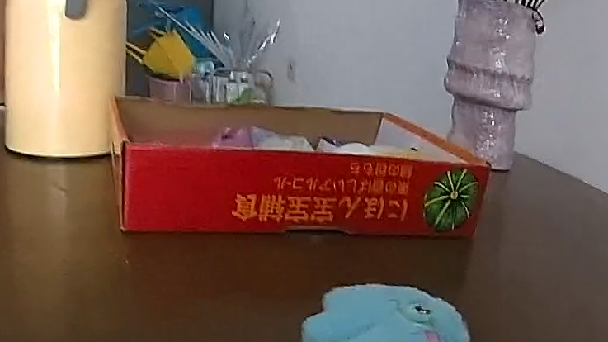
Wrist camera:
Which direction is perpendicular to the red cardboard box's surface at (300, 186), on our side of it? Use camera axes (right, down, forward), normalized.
[0.32, 0.33, -0.89]
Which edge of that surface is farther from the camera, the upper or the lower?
The lower edge.
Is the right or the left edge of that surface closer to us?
The left edge.
